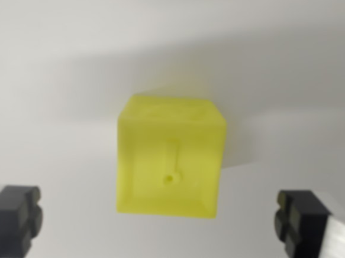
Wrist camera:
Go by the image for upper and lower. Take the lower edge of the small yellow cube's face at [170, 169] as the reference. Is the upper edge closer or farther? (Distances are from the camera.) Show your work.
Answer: Normal (right, down, forward): x=0.03, y=0.33, z=-0.94
Result: closer
